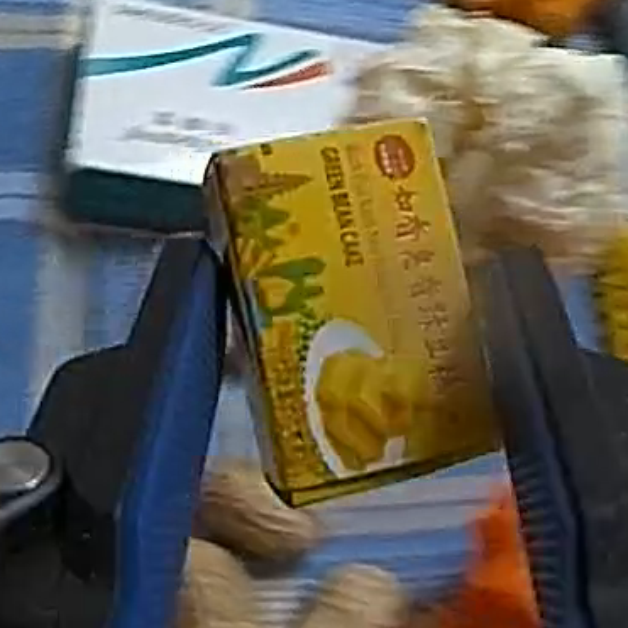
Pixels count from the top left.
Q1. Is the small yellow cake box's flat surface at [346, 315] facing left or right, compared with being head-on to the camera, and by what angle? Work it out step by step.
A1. Normal (right, down, forward): (0.14, -0.10, -0.99)
Result: 10 degrees right

